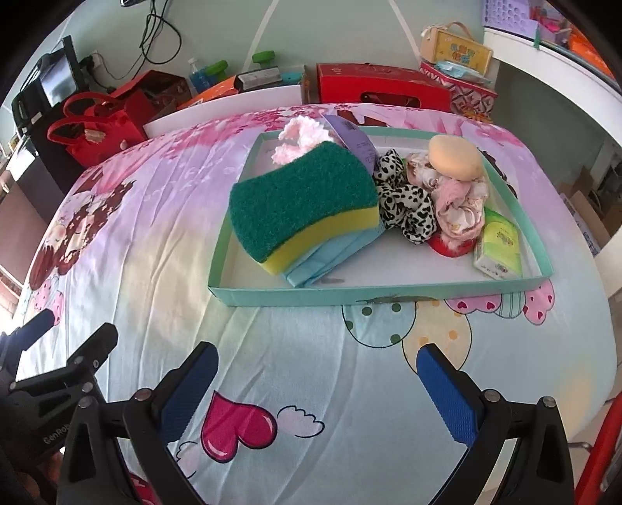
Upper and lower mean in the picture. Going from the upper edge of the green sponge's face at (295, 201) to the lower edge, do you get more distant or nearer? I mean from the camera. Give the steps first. Normal (right, down, forward): [-0.22, -0.42, -0.88]
Result: Nearer.
